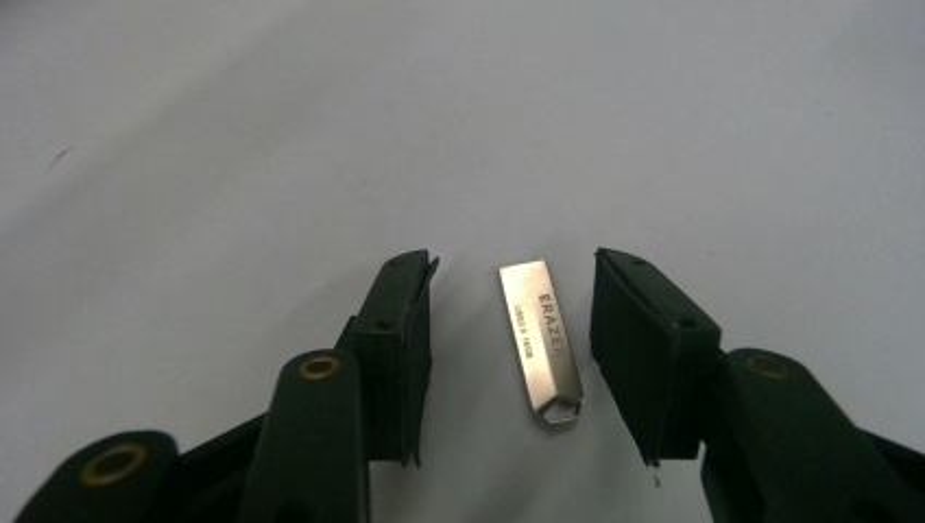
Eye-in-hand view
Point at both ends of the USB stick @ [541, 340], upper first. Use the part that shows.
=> [521, 262] and [561, 423]
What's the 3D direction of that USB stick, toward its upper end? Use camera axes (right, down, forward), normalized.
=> [-0.17, -0.90, 0.39]
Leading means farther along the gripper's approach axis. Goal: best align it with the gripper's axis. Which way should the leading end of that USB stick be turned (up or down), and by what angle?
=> Turn it 49° down.
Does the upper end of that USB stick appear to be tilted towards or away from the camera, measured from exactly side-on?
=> Away.
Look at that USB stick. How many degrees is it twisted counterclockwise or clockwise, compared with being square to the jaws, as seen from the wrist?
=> 13° counterclockwise.
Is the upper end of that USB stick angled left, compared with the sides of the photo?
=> Yes.
